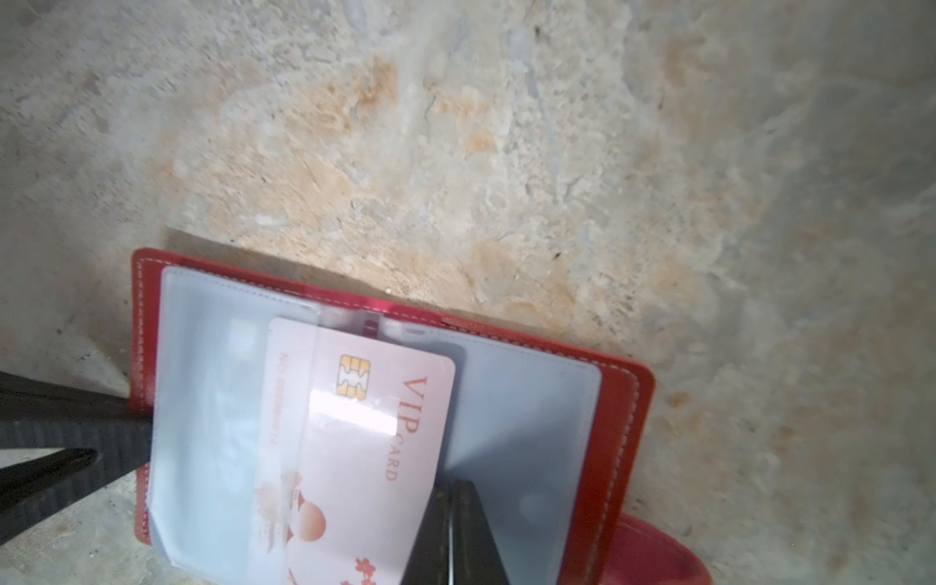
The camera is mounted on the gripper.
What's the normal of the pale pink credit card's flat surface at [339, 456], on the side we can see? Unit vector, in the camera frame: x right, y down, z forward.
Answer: x=-0.13, y=0.03, z=-0.99
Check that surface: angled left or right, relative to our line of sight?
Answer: Left.
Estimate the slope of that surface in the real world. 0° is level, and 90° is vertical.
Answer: 1°.
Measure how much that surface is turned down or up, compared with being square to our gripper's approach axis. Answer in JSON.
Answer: {"direction": "up", "degrees": 21}
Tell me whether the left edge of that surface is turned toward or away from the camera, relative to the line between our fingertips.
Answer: Away.
